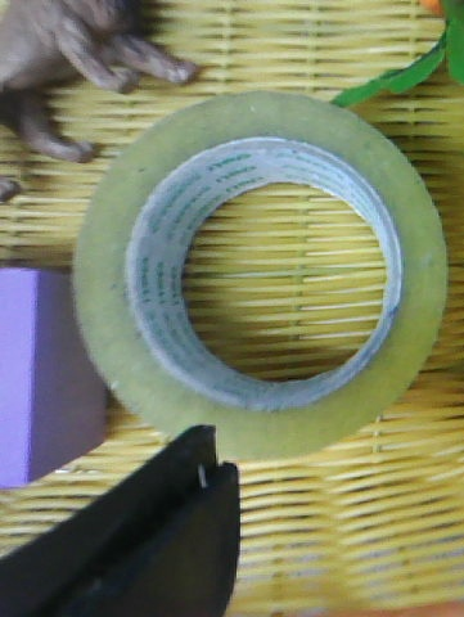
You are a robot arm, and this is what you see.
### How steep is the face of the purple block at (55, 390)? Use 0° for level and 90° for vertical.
88°

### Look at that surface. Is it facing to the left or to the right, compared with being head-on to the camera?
Right

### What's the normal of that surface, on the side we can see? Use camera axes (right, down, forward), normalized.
(0.98, 0.03, -0.20)

